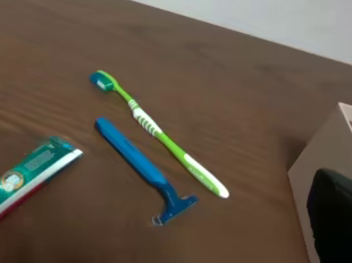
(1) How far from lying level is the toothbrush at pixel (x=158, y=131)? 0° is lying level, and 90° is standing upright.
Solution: 0°.
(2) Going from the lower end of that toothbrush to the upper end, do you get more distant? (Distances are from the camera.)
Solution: Yes.
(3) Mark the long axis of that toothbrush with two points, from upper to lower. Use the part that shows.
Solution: (x=97, y=69) and (x=225, y=199)
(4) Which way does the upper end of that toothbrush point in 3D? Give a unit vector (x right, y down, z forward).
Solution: x=-0.66, y=-0.64, z=0.39
